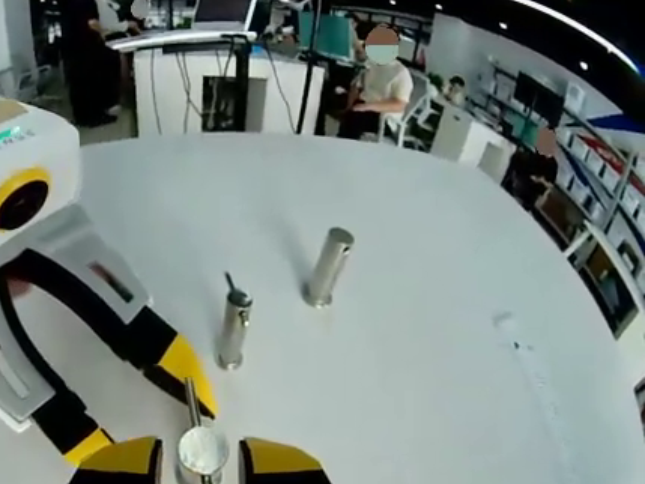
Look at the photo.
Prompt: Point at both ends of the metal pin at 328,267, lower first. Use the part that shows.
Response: 313,305 and 343,229

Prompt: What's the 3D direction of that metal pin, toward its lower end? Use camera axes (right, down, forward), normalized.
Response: [-0.29, 0.79, 0.54]

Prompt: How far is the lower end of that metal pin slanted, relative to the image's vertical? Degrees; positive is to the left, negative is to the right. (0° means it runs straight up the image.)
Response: 22

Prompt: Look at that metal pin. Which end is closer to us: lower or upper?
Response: upper

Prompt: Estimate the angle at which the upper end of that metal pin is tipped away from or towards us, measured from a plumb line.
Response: away by 2°

